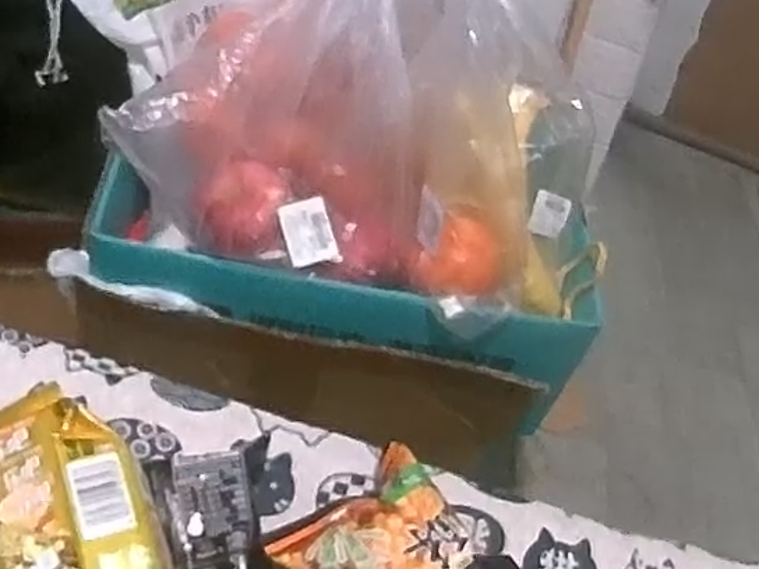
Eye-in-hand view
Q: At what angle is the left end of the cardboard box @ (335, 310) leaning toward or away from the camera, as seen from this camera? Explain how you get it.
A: Ends: left (79, 252); right (588, 373)
Axis, right to left (right, down, forward): x=-0.96, y=-0.23, z=-0.19
Result: 9 deg toward
